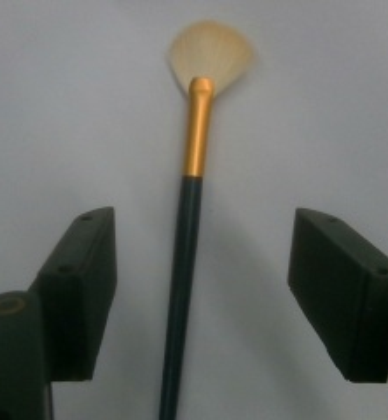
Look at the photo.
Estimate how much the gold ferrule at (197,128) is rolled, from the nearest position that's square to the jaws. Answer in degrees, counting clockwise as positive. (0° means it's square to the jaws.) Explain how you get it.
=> Ends: upper (202,77); lower (193,176)
Axis, lower to upper (right, down, forward): x=0.09, y=-0.99, z=0.05
Fingers: x=-0.07, y=-0.31, z=0.95
Result: 6
